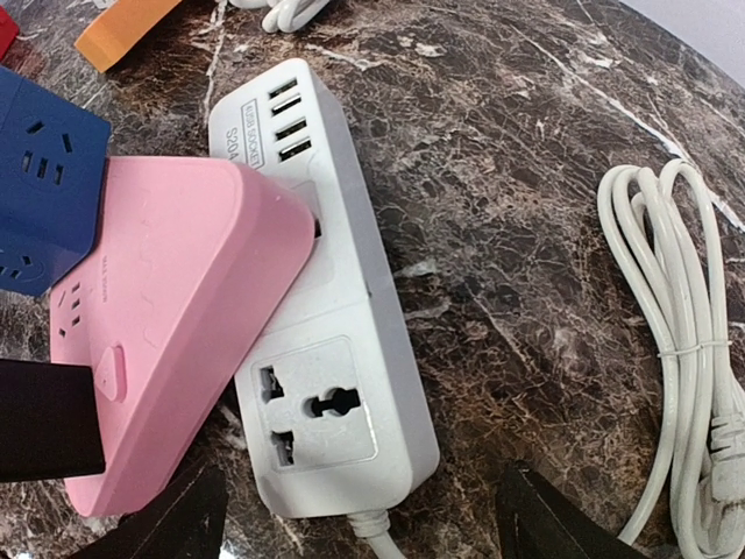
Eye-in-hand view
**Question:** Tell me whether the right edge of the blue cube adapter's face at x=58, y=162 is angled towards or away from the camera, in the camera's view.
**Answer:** away from the camera

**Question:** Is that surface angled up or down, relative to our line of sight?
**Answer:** up

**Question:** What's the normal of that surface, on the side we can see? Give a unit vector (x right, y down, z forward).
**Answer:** [0.87, -0.32, -0.37]

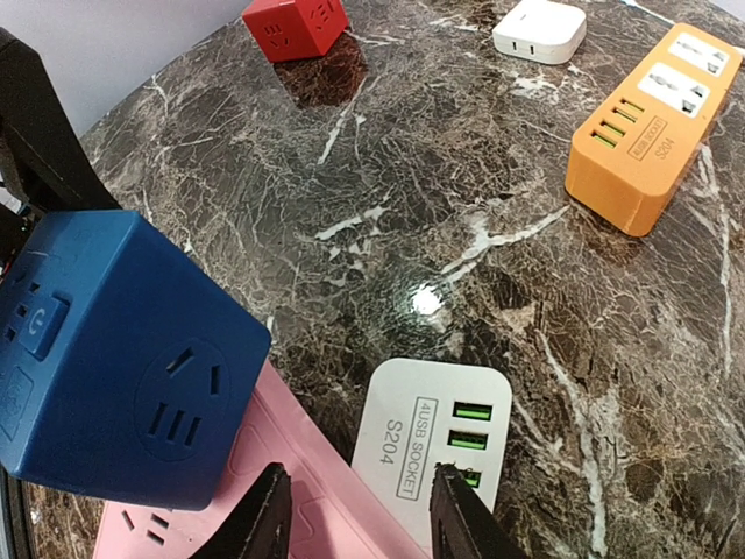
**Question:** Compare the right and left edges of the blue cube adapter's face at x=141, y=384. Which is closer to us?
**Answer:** the left edge

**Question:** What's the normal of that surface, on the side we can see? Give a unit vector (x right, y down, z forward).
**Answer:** [0.92, 0.13, -0.36]

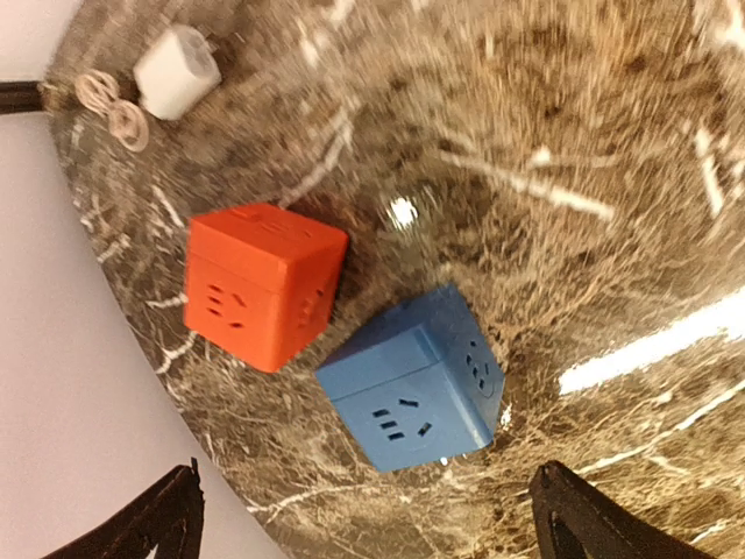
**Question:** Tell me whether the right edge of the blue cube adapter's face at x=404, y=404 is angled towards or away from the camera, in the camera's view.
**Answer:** towards the camera

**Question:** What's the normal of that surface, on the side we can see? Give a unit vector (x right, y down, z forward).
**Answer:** [-0.38, 0.27, -0.88]

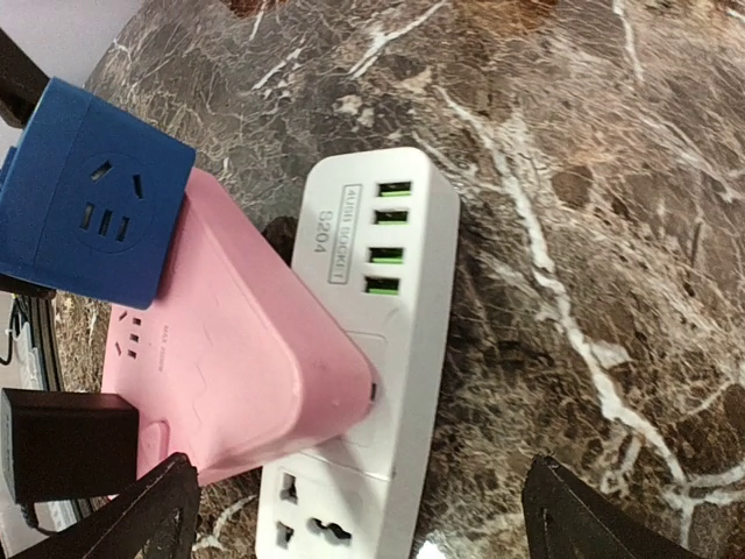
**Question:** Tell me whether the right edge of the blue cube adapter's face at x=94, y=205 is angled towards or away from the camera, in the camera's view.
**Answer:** away from the camera

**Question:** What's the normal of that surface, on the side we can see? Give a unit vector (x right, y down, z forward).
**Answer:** [0.84, 0.09, -0.53]

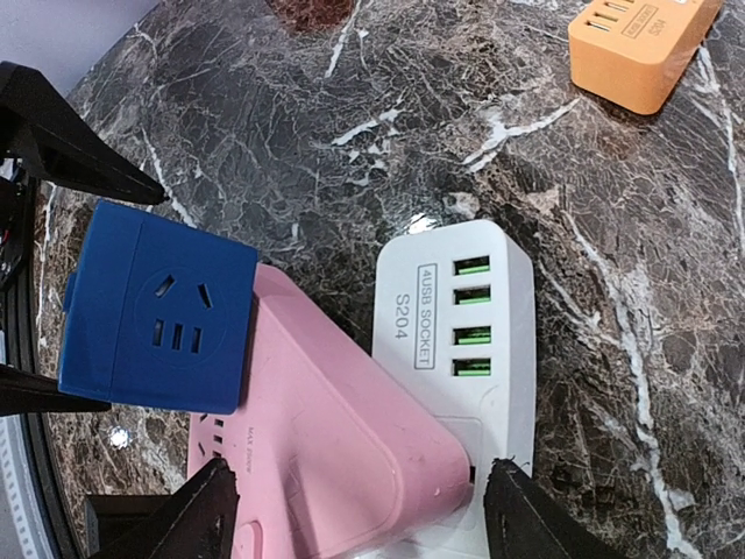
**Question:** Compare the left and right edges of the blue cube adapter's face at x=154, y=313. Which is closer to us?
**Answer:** the left edge

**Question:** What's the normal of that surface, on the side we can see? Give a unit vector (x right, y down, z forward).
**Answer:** [0.68, -0.13, -0.72]

